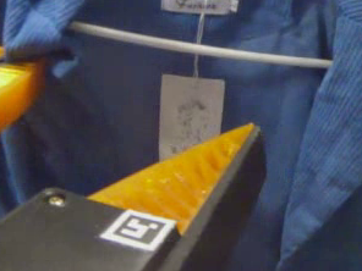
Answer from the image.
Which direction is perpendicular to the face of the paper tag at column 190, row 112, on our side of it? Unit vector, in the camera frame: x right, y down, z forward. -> x=0.04, y=0.50, z=-0.86
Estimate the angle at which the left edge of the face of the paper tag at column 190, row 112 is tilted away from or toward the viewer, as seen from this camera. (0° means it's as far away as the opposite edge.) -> 4° toward
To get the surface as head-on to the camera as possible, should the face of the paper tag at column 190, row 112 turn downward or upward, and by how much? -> turn it 26° up
